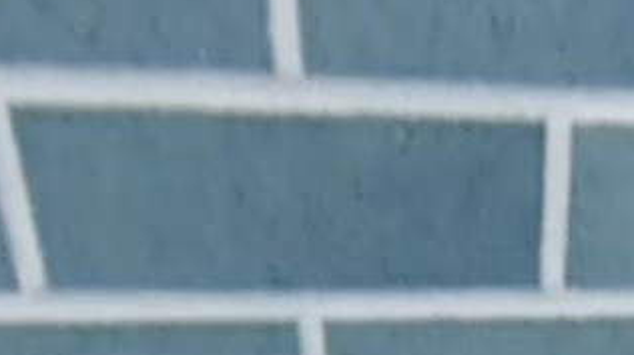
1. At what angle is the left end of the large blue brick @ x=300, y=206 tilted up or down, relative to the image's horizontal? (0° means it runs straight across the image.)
0 degrees
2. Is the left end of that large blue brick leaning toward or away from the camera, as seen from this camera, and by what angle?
6 degrees toward
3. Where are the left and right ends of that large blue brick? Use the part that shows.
x=32, y=208 and x=549, y=204
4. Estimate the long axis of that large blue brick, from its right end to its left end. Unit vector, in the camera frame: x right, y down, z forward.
x=-0.99, y=0.08, z=-0.12
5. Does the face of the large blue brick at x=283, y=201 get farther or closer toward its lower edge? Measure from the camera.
farther
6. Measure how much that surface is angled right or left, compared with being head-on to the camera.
8 degrees right
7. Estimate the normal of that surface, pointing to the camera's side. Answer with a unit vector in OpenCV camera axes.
x=0.14, y=0.38, z=-0.91
